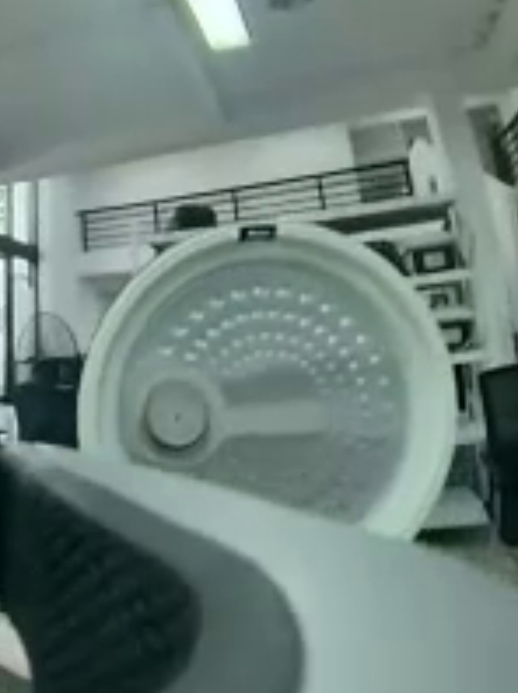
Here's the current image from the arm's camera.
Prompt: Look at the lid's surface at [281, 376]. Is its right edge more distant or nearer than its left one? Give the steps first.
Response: Normal (right, down, forward): [0.25, -0.05, -0.97]
Result: more distant

